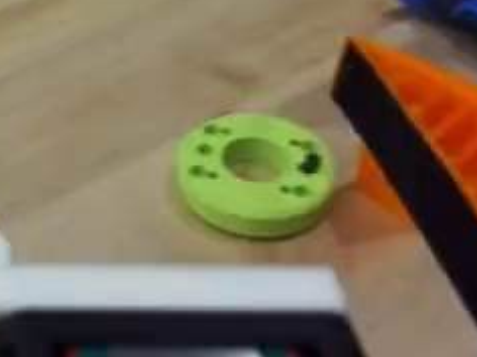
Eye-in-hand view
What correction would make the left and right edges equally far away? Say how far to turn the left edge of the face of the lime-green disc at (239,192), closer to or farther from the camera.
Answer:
Turn it 3 deg farther from the camera
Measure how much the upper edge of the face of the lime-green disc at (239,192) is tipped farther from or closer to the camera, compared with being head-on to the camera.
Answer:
44 deg farther
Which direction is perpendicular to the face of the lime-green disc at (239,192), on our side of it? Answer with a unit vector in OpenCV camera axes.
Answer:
x=0.03, y=-0.71, z=-0.71
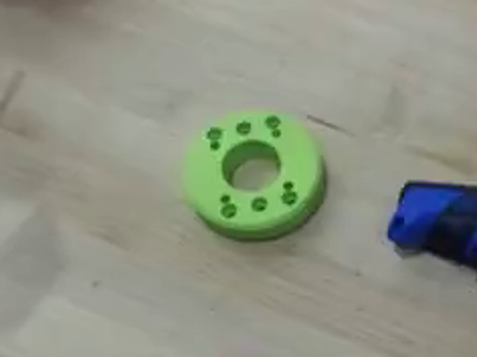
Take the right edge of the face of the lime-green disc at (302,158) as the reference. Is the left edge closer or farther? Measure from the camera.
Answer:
Farther
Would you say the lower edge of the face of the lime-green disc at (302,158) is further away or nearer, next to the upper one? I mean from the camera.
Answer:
Nearer
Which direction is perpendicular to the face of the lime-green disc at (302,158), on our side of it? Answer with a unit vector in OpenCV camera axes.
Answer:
x=-0.19, y=-0.51, z=-0.84
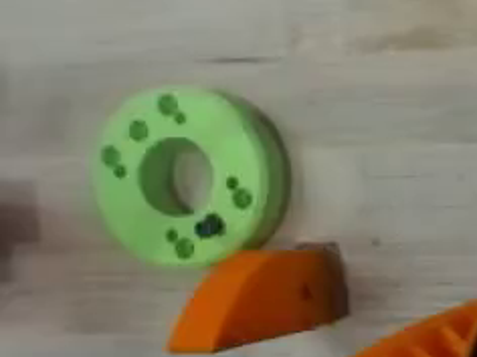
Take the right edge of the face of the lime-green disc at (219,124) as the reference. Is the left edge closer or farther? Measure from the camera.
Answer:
Farther
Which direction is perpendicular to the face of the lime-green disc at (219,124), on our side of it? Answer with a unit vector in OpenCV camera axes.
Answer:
x=-0.55, y=-0.05, z=-0.83
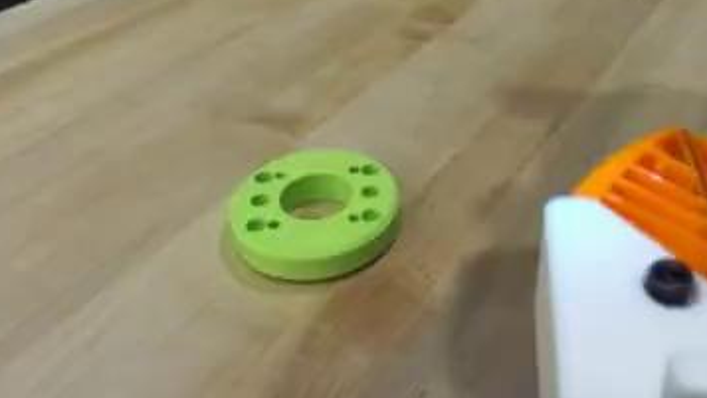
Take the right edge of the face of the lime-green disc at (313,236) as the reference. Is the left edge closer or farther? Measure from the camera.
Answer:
Farther
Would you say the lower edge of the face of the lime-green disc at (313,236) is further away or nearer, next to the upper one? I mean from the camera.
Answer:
Nearer
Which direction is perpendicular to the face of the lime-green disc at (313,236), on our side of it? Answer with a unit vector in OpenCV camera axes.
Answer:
x=-0.07, y=-0.75, z=-0.66
